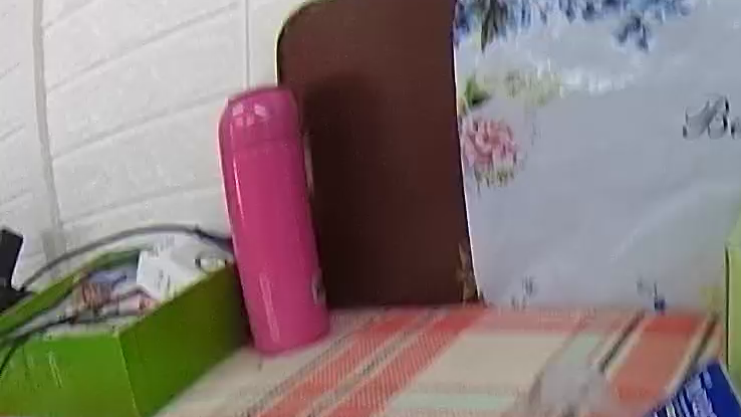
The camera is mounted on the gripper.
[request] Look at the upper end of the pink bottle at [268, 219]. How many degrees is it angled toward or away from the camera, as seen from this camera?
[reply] toward by 6°
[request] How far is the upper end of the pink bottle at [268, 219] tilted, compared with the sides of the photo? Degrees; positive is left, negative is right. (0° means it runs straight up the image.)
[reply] 7
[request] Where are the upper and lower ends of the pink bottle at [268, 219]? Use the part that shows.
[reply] [256, 89] and [290, 349]
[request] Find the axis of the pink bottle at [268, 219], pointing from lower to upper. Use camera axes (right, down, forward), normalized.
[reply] (-0.16, -0.98, -0.11)
